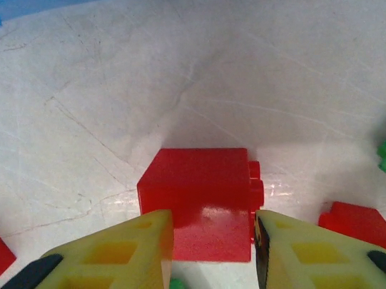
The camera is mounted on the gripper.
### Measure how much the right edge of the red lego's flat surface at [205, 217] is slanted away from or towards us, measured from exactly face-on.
6 degrees towards.

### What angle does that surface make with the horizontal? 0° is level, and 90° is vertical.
4 degrees.

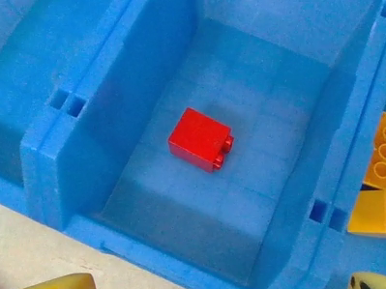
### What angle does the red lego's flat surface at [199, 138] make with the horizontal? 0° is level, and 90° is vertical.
3 degrees.

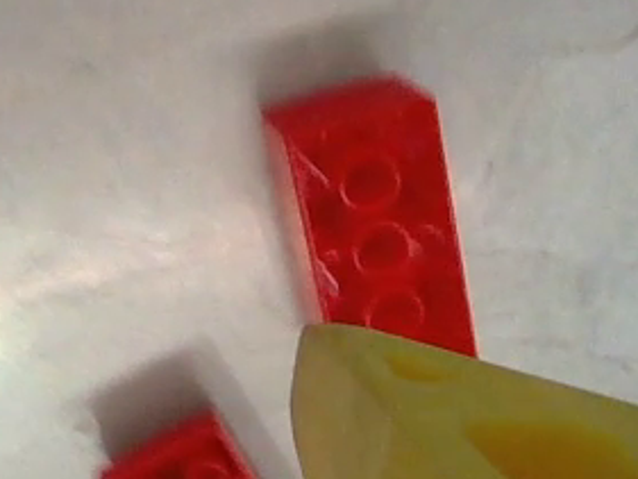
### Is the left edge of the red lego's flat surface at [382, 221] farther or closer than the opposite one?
Closer.

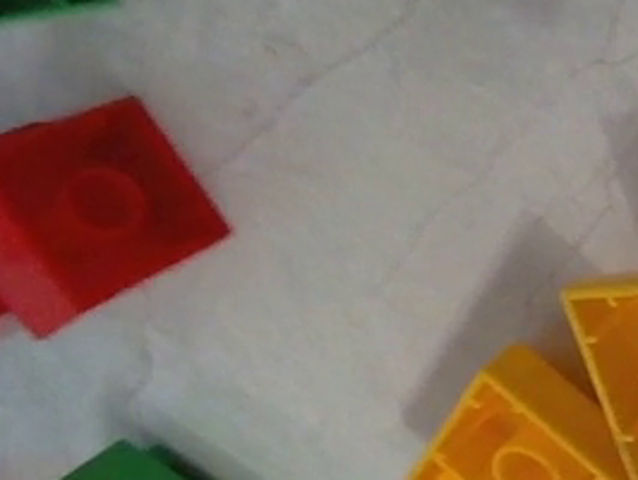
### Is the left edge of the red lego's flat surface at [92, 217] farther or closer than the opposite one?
Closer.

